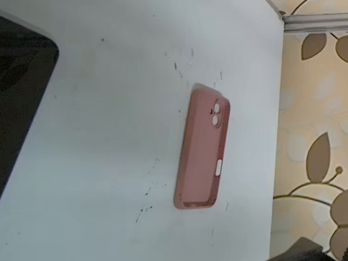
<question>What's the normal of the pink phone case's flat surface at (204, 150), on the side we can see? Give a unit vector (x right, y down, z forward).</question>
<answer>[0.80, 0.00, -0.60]</answer>
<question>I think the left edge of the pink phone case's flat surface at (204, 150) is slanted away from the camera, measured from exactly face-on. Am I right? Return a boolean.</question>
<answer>False</answer>
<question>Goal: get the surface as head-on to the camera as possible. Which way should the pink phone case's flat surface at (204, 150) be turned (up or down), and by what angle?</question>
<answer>Turn it 1 deg up</answer>
